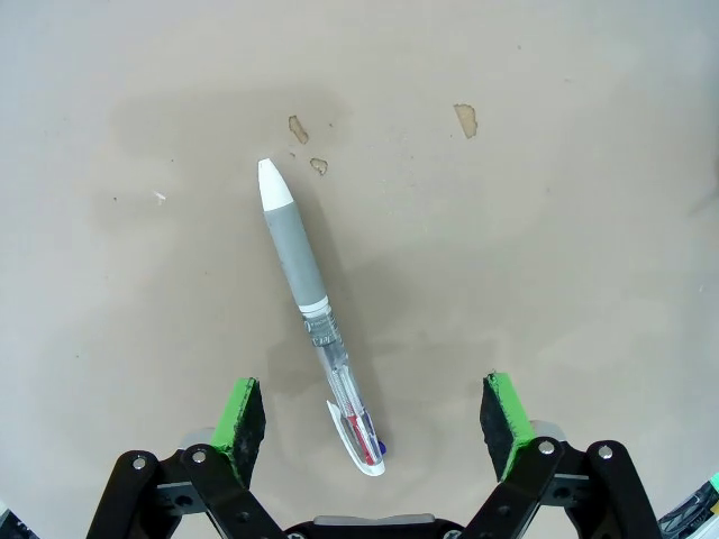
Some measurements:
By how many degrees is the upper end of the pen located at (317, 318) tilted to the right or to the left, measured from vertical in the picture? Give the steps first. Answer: Ends: upper (267, 158); lower (373, 476)
Result: 18° left
